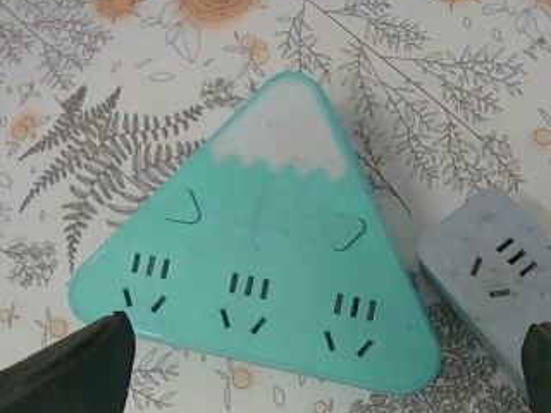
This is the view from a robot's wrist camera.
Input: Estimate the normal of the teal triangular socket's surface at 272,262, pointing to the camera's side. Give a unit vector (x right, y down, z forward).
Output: (-0.26, -0.18, -0.95)
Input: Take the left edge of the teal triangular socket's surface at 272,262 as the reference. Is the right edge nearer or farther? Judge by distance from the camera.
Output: nearer
